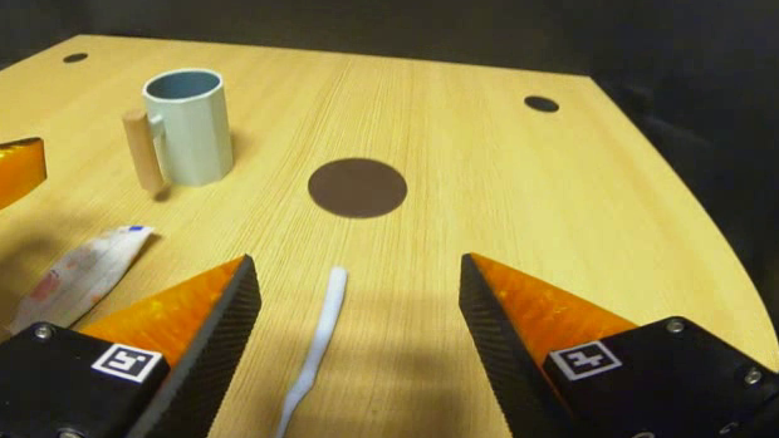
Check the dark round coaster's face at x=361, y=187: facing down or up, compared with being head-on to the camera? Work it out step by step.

Normal (right, down, forward): (0.11, -0.67, -0.73)
Result: up

